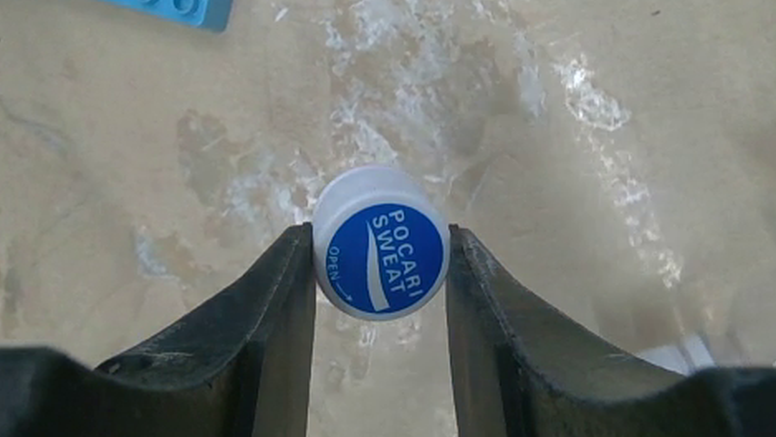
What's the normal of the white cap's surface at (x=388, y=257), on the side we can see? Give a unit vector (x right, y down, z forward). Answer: (0.19, 0.32, -0.93)
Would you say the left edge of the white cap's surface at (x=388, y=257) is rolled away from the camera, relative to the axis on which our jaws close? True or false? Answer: false
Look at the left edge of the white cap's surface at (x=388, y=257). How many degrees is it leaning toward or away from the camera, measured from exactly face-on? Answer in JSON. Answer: {"direction": "toward", "degrees": 12}
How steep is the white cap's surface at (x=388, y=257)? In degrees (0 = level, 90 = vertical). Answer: 25°
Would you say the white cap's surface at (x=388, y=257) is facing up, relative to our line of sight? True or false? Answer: false
